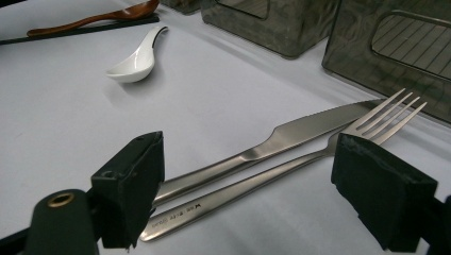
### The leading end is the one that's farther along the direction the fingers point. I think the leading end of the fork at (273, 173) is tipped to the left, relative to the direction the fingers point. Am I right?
No

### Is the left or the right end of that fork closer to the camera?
Left

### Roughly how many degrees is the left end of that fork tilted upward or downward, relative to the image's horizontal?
25° down

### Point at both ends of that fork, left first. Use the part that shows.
(139, 236) and (424, 101)

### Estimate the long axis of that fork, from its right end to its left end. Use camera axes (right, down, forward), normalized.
(-0.91, 0.37, -0.20)

